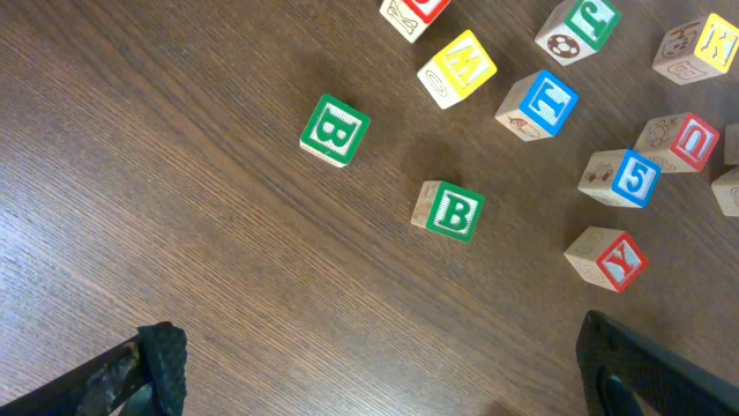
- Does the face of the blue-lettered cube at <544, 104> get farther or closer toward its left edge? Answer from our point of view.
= closer
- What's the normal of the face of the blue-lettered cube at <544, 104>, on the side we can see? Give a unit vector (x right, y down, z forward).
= [0.16, 0.05, -0.99]
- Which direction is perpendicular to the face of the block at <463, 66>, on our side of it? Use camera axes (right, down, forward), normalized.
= [0.12, 0.07, -0.99]
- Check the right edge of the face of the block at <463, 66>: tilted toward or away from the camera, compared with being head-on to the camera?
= away from the camera
